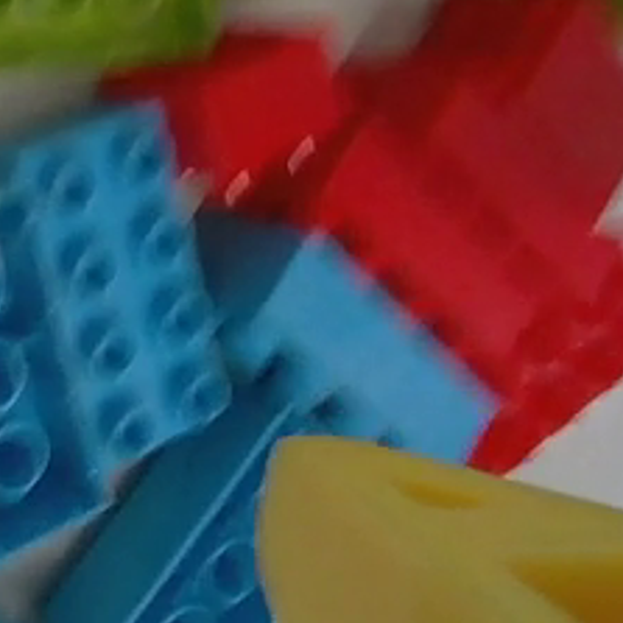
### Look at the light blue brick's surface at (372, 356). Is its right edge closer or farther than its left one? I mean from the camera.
farther

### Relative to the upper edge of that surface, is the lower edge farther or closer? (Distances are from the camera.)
farther

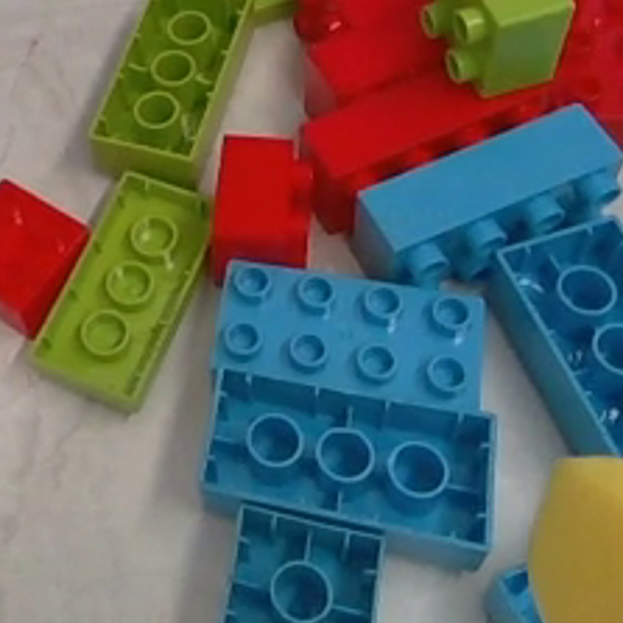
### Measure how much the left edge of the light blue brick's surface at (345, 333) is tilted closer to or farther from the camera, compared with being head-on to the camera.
closer by 5°

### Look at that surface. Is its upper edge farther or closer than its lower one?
farther

